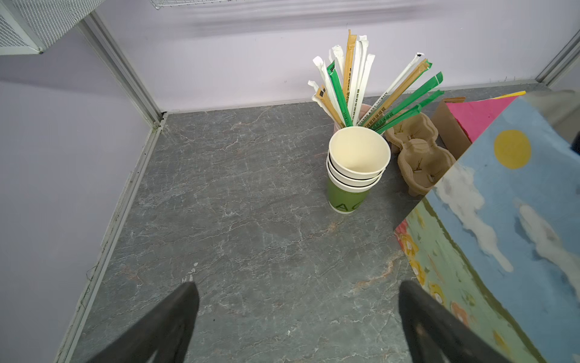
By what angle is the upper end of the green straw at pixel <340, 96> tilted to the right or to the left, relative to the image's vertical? 18 degrees to the left
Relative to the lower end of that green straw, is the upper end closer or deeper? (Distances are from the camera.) closer
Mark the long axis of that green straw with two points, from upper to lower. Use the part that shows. <329, 63> and <349, 126>
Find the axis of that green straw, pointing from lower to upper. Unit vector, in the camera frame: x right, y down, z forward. [-0.46, -0.53, -0.71]
